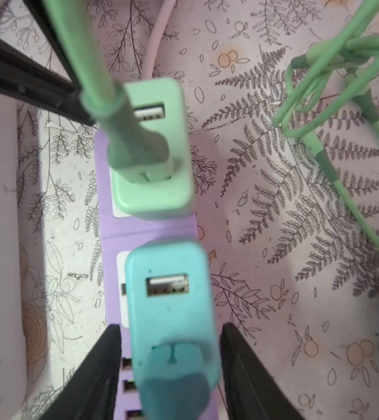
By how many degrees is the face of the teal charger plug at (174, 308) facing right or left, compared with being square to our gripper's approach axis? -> Left by 7 deg.
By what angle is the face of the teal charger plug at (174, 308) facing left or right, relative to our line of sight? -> Left by 4 deg.
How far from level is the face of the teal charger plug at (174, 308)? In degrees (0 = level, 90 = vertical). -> 3 deg.
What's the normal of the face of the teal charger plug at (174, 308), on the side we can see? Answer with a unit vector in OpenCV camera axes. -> x=0.00, y=-0.13, z=-0.99
